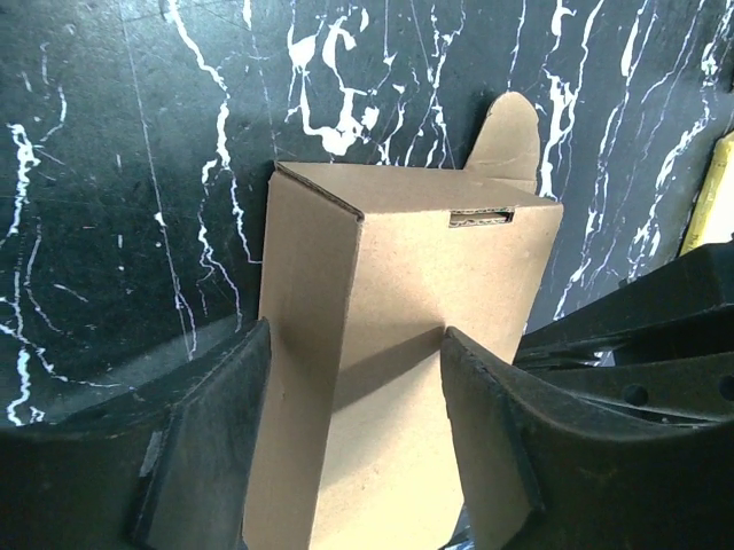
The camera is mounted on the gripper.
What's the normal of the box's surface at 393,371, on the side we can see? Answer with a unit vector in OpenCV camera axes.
x=0.58, y=0.40, z=-0.71

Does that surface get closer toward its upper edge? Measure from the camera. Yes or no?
Yes.

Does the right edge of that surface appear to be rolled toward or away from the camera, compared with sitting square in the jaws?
Away.

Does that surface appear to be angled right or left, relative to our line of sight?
Right.

